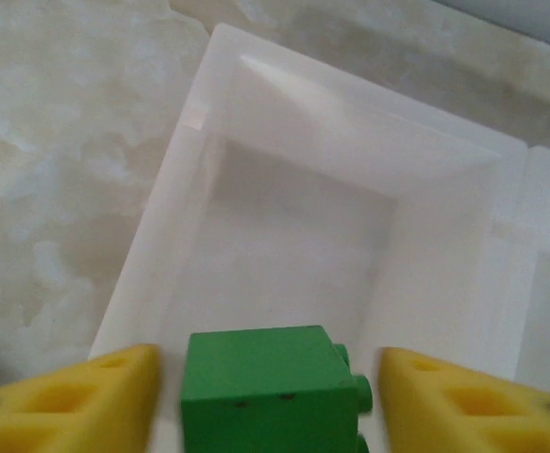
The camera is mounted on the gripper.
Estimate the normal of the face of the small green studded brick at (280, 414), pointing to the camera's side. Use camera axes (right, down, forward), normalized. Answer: x=0.06, y=0.10, z=-0.99
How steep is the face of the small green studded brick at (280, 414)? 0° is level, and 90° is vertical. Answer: 14 deg.
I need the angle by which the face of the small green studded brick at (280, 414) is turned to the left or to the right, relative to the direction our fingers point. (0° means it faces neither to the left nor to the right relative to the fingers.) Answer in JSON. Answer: {"direction": "right", "degrees": 2}
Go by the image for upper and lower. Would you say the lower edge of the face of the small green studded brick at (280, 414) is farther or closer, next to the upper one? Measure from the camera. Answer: Farther.
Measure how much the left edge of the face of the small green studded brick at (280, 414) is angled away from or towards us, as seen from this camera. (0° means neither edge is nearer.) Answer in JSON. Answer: {"direction": "towards", "degrees": 5}
